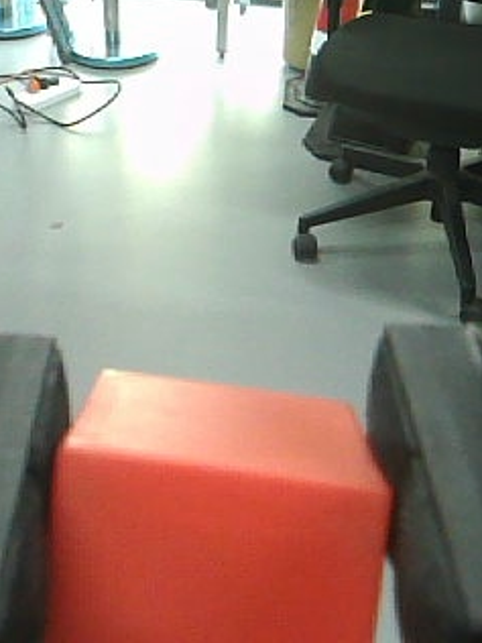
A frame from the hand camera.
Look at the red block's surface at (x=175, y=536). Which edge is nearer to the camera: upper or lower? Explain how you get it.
Normal (right, down, forward): x=-0.10, y=0.22, z=-0.97
Result: the upper edge
